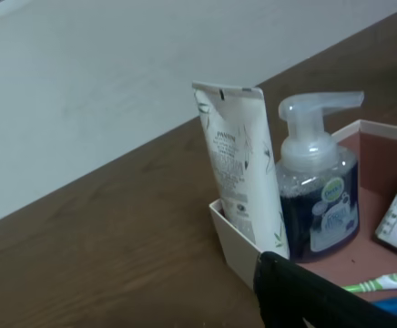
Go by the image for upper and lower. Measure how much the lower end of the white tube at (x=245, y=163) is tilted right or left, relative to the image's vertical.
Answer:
13° right
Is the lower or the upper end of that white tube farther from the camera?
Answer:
lower
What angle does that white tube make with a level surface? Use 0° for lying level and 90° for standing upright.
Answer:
82°
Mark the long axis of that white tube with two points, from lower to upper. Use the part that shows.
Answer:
(x=266, y=259) and (x=224, y=72)
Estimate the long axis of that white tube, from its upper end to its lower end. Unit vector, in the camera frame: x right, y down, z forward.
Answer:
(0.24, 0.88, 0.42)
